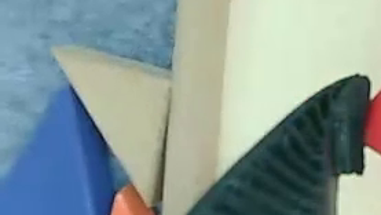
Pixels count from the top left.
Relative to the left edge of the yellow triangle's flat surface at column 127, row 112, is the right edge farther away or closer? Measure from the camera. closer
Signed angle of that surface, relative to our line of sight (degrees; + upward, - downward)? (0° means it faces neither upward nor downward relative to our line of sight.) -18
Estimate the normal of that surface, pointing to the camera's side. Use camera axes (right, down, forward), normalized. x=-0.44, y=0.26, z=-0.86
